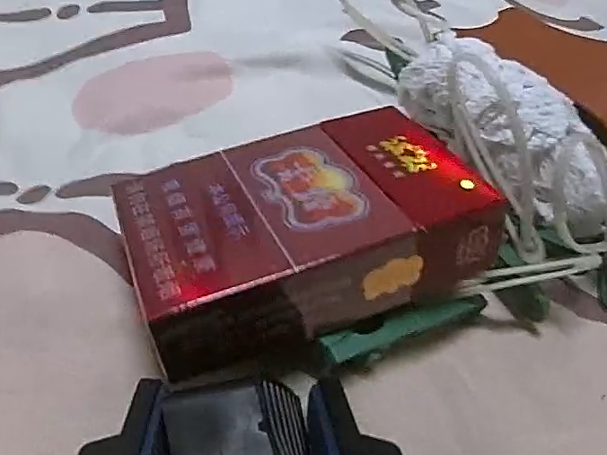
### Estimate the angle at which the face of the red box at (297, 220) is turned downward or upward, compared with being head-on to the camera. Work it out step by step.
Normal (right, down, forward): x=-0.03, y=-0.74, z=-0.67
Result: 49° up

